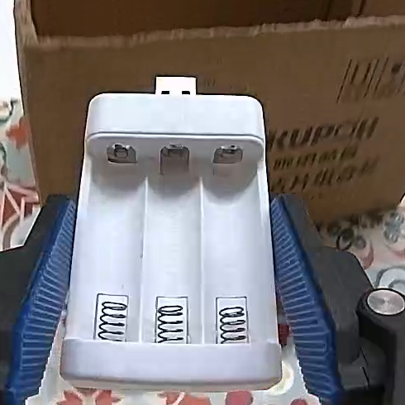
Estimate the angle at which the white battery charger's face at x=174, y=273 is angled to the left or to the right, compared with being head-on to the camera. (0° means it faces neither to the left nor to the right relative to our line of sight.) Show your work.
Normal (right, down, forward): (0.07, -0.46, -0.88)
Result: to the right by 1°
